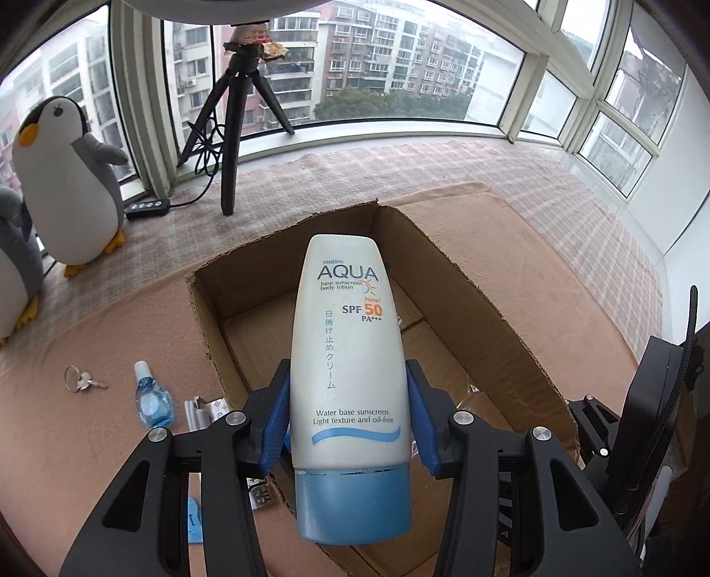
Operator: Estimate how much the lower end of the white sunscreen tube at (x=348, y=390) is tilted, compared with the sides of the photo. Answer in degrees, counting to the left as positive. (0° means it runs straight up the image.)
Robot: -3
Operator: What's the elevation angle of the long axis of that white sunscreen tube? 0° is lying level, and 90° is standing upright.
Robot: 3°
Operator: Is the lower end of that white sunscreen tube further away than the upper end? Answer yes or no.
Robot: no
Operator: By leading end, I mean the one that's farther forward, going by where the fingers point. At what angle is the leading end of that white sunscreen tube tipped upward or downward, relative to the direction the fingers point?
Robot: 43° upward
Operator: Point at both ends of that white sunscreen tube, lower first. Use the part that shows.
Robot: (x=357, y=544) and (x=341, y=233)
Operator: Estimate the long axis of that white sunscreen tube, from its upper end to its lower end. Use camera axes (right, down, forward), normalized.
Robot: [0.06, 0.84, -0.54]
